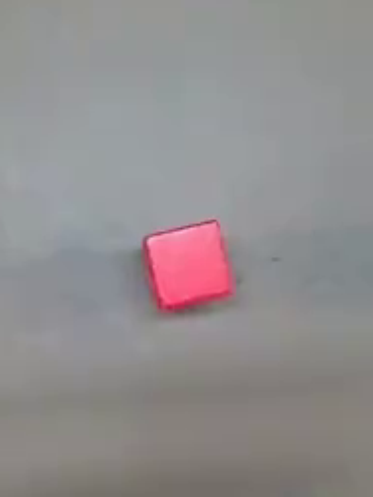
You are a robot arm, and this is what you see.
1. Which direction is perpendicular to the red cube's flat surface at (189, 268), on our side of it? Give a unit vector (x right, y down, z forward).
x=0.09, y=-0.04, z=-1.00
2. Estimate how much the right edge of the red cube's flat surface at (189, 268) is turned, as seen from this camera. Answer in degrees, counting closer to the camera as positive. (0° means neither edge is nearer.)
-5
